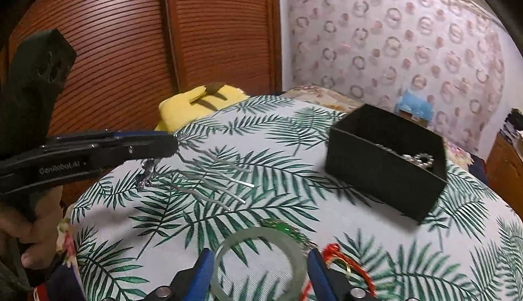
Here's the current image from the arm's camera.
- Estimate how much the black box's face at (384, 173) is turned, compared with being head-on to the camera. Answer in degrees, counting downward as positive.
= 30
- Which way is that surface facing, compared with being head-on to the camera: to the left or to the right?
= left
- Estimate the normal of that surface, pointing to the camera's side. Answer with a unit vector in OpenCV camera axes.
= x=-0.67, y=0.44, z=-0.60
